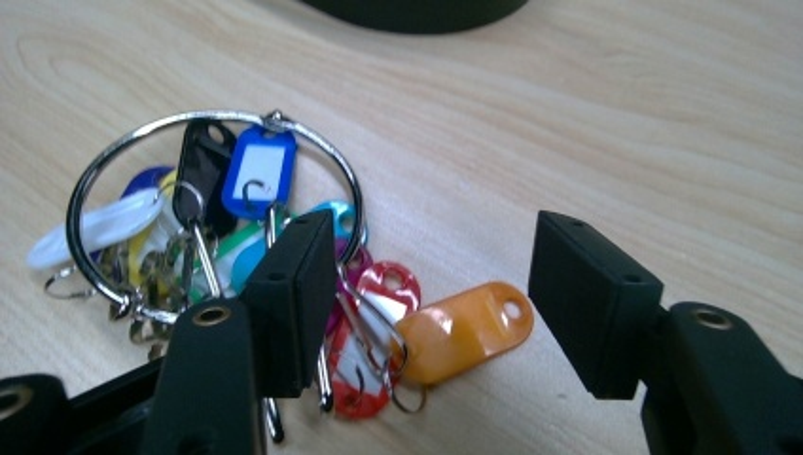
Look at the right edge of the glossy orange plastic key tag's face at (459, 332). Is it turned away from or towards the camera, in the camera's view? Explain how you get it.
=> Normal (right, down, forward): (0.15, -0.44, -0.88)
Result: away from the camera
